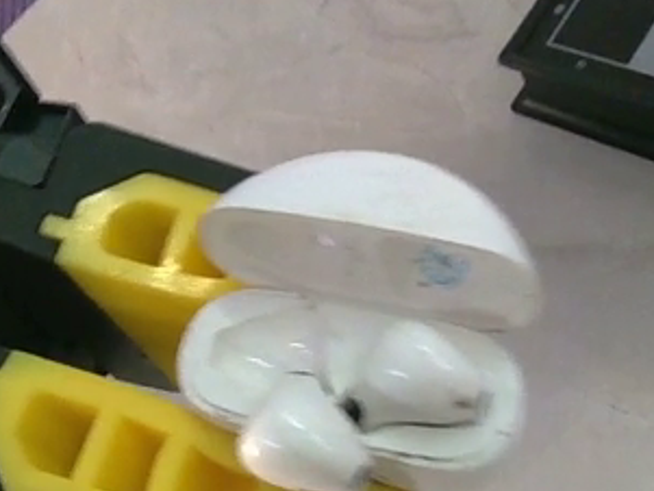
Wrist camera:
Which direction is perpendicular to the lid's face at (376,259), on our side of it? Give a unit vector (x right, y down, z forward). (-0.29, 0.73, -0.63)
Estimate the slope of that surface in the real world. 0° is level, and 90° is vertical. 74 deg
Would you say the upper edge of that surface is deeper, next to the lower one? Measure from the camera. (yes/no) no
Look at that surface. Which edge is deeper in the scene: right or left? left
